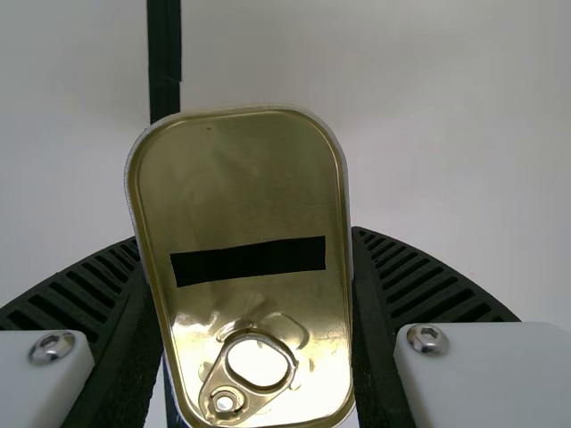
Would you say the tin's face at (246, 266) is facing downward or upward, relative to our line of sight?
Down.
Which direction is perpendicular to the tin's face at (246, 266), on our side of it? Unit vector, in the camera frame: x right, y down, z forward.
(0.05, 0.14, -0.99)
